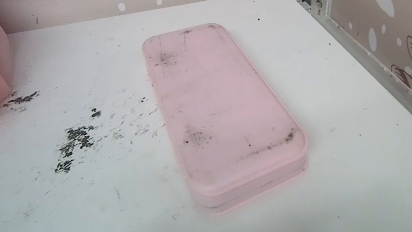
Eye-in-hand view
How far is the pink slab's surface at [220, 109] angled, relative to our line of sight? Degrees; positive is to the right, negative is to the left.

-9

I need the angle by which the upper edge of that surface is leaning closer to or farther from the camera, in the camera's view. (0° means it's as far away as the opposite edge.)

farther from the camera by 48 deg

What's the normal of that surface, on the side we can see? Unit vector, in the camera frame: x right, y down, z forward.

(-0.13, -0.73, -0.67)

